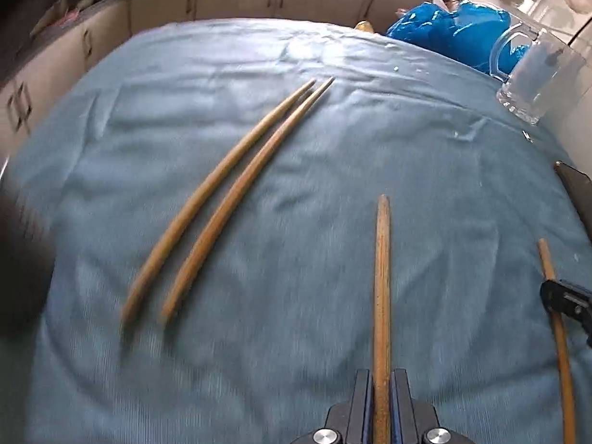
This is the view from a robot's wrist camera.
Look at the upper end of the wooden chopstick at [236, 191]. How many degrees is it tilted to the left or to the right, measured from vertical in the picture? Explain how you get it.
Ends: upper [333, 78]; lower [165, 323]
Result: 34° to the right
